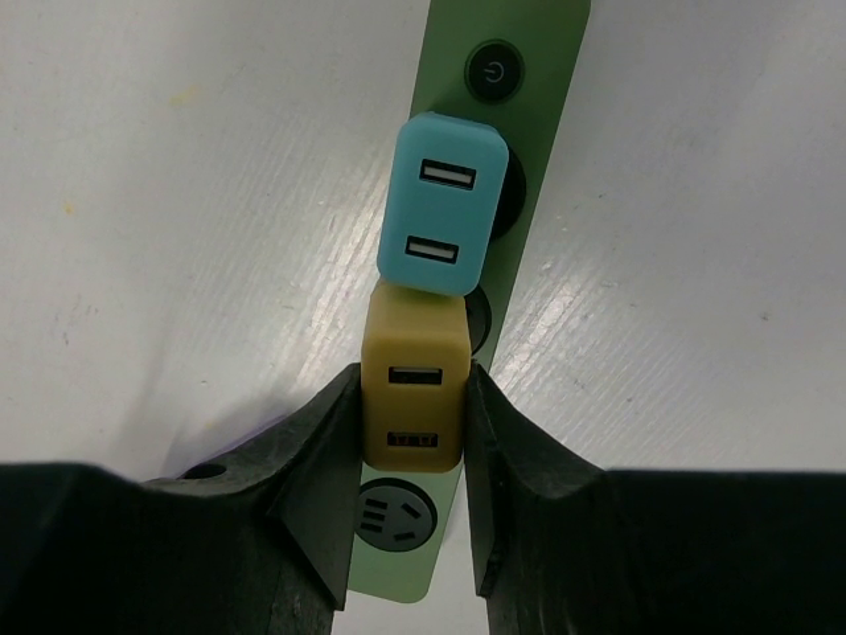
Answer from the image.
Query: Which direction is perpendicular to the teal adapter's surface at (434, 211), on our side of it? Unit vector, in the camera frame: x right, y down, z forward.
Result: x=-0.02, y=0.34, z=-0.94
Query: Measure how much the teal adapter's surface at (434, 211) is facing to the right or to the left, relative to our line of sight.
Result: 0 deg
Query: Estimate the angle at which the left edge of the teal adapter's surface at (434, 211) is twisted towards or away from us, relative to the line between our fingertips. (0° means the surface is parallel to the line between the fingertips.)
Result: towards by 1 deg
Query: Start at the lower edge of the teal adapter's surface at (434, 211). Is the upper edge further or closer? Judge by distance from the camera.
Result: closer
